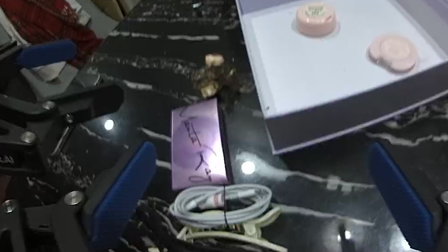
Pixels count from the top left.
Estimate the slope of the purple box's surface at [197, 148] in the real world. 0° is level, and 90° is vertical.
0 degrees.

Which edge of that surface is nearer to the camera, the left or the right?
Right.

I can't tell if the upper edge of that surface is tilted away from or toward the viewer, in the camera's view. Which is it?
Away.

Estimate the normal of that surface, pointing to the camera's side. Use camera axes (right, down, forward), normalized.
(-0.30, -0.51, -0.80)

